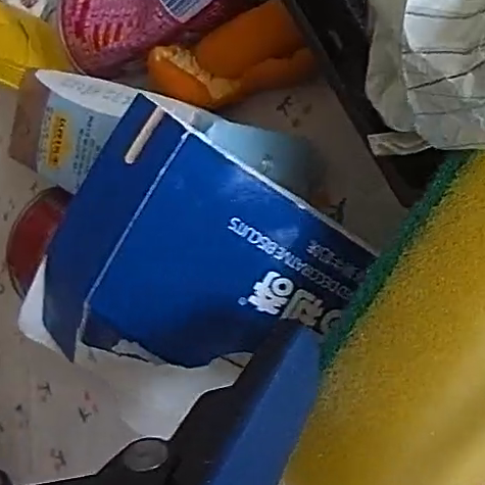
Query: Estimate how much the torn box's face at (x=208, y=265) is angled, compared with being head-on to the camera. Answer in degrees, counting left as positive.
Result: -2
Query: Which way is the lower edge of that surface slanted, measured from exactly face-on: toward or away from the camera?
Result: Away.
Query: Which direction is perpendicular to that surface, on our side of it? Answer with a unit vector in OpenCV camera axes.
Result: x=0.08, y=0.23, z=-0.97
